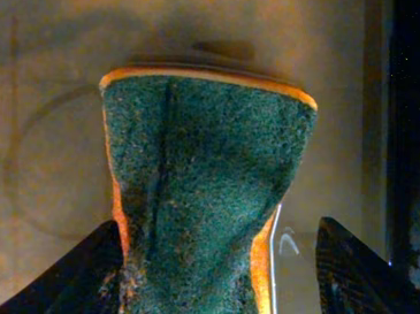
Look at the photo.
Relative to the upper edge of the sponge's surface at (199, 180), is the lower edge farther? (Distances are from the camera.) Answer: Yes
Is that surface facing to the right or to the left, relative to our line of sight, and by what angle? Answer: 2 degrees left
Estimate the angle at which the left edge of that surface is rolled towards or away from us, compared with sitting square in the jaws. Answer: 1 degree towards
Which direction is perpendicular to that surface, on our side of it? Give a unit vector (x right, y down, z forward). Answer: (0.00, 0.20, -0.98)
